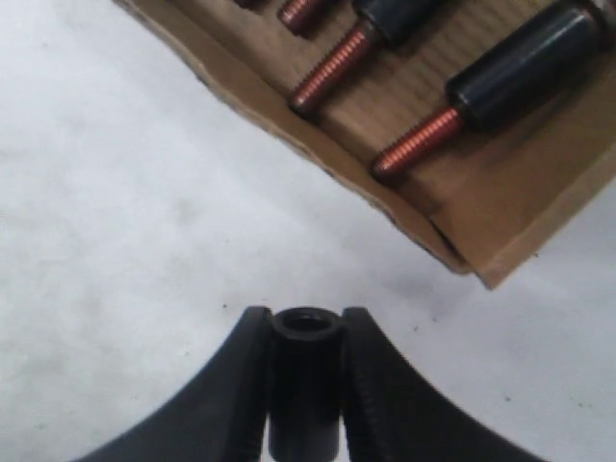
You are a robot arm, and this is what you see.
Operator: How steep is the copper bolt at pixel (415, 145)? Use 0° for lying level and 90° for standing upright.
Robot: 7 degrees.
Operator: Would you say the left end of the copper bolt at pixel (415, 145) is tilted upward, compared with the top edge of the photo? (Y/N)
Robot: N
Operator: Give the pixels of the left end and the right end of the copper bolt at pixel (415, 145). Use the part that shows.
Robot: (373, 175) and (460, 113)
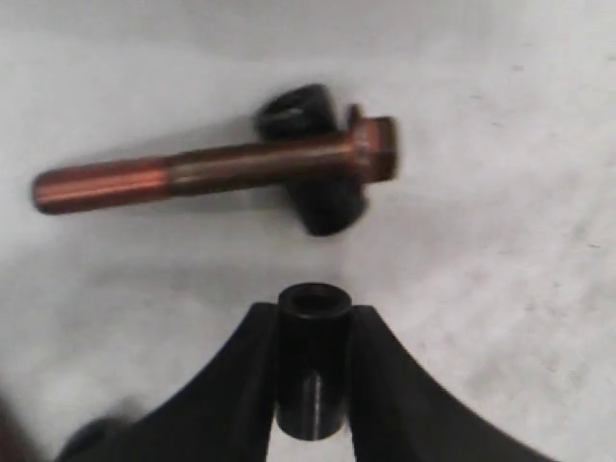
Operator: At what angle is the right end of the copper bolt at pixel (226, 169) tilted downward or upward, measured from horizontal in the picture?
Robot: Up by 8 degrees.
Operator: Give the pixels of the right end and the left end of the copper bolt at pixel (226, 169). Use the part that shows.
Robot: (397, 145) and (32, 196)
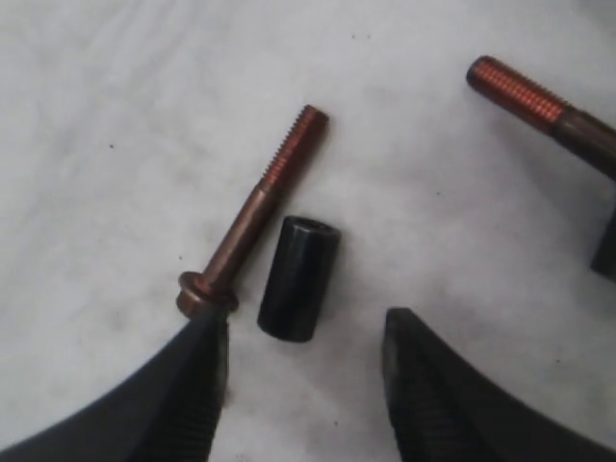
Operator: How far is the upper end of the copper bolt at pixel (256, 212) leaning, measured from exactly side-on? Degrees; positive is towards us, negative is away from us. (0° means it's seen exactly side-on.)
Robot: 11
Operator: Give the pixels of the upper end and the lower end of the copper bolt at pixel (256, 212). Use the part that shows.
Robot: (320, 110) and (190, 319)
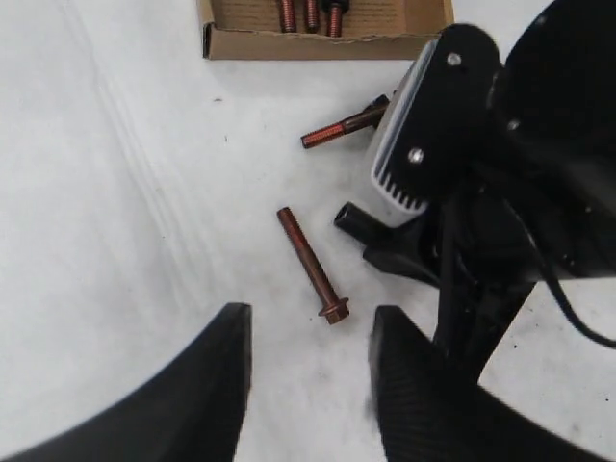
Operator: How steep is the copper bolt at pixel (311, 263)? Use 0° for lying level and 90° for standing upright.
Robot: 4 degrees.
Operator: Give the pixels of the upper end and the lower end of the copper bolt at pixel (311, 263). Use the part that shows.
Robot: (282, 209) and (340, 320)
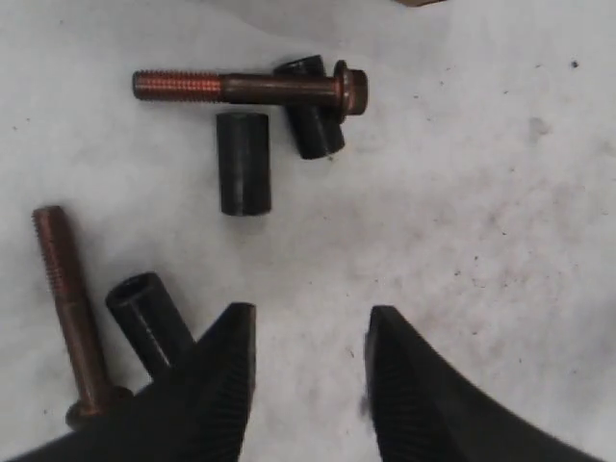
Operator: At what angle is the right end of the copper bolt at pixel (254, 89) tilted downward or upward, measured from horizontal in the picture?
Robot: Down by 2 degrees.
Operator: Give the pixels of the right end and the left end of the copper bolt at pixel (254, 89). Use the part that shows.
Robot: (368, 94) and (132, 84)
